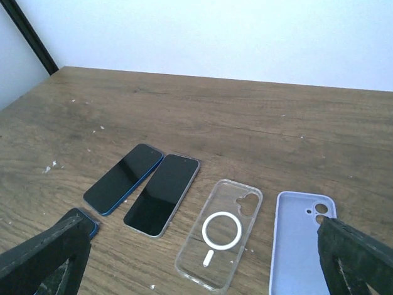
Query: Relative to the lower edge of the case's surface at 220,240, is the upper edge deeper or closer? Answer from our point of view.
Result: Deeper.
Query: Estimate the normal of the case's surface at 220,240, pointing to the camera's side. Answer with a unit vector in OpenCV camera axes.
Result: (-0.18, -0.68, -0.71)
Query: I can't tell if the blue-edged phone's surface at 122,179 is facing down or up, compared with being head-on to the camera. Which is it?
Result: Up.
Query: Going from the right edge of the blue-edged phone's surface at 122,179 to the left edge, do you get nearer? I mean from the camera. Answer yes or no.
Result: No.
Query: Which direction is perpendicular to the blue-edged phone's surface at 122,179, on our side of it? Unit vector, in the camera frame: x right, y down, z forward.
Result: (-0.19, -0.67, -0.72)
